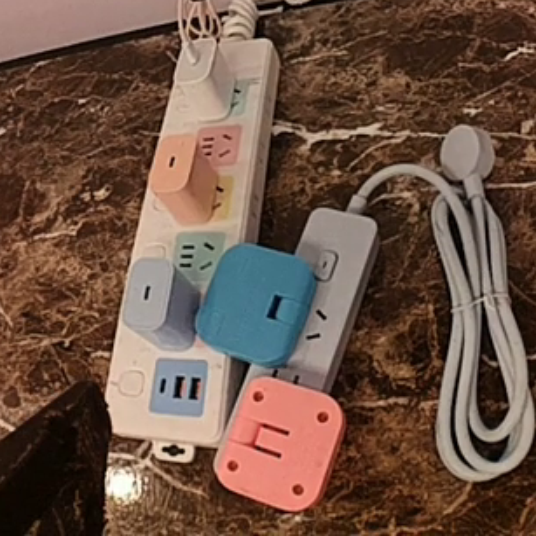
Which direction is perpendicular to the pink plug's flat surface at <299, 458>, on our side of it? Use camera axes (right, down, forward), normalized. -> [-0.27, -0.39, -0.88]
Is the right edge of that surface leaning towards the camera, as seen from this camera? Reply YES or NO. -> YES
